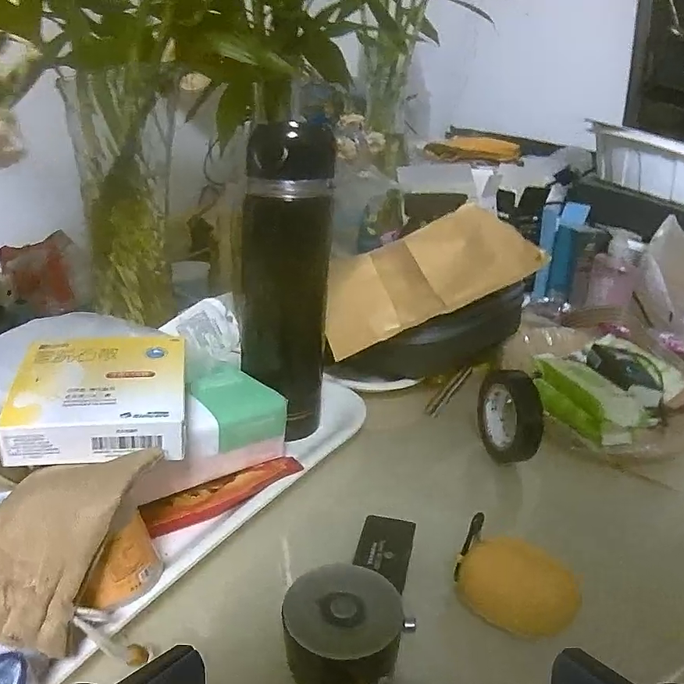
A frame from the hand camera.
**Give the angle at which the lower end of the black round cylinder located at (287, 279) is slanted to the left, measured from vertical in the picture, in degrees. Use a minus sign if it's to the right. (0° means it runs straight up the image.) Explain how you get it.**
Ends: lower (293, 439); upper (285, 121)
Result: -1

